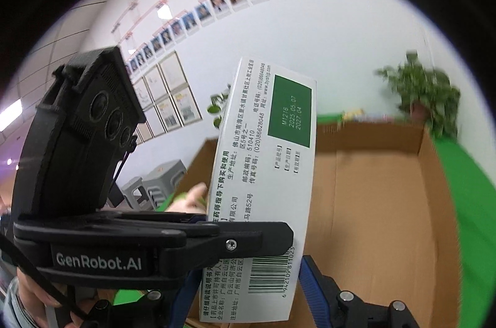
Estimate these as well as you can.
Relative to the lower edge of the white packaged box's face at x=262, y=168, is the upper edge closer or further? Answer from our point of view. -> further
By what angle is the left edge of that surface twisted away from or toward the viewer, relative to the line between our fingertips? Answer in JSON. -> {"direction": "toward", "degrees": 18}
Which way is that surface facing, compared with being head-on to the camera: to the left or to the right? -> right
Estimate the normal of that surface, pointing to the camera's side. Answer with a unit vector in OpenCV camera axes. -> [0.31, -0.21, -0.93]
